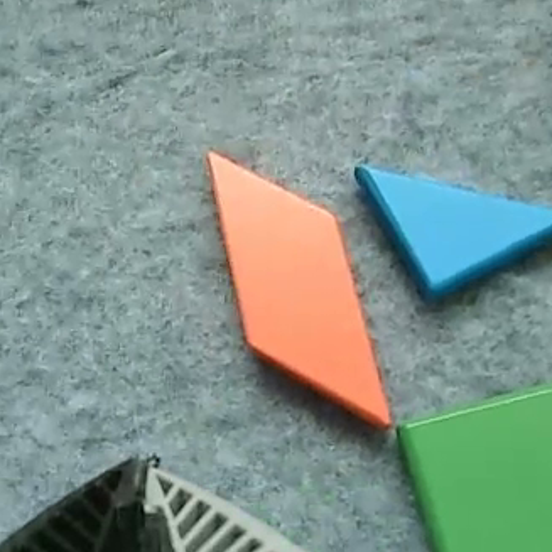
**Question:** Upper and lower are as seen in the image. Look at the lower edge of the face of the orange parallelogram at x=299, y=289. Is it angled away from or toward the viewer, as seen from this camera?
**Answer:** toward the viewer

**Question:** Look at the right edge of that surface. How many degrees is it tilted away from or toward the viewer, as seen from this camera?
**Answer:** 2° toward the viewer

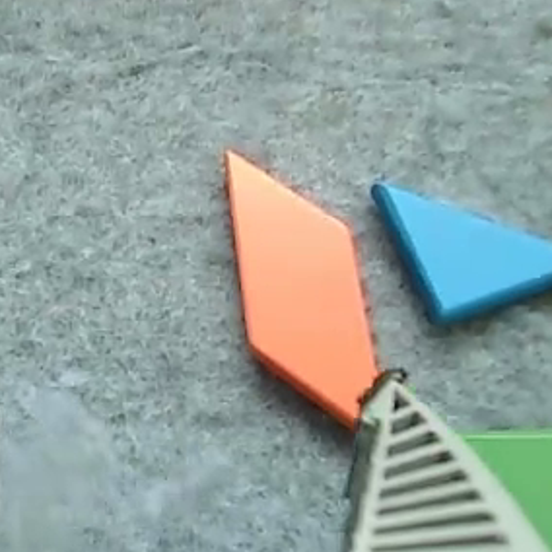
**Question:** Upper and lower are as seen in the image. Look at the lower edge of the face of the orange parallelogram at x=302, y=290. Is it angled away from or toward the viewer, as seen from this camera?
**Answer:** toward the viewer

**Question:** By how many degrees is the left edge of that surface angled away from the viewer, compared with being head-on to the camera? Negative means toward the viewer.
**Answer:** -4

